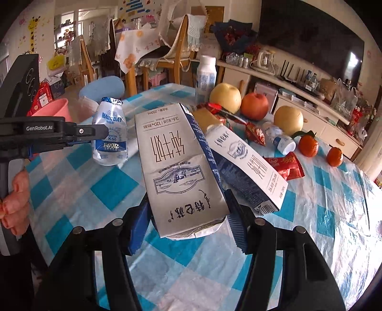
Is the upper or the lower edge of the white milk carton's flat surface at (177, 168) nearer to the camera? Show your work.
Normal (right, down, forward): [-0.04, -0.53, -0.85]
Result: the lower edge
